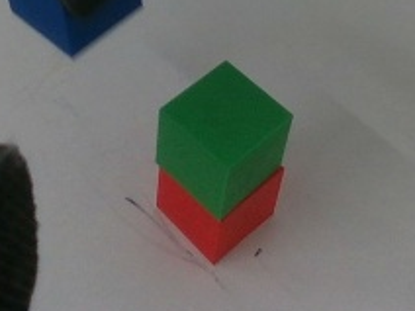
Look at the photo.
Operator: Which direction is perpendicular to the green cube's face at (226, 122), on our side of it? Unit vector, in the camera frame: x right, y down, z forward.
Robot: x=0.08, y=-0.48, z=-0.87
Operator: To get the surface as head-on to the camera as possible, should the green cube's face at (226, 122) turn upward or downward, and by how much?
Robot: Turn it down by 31°
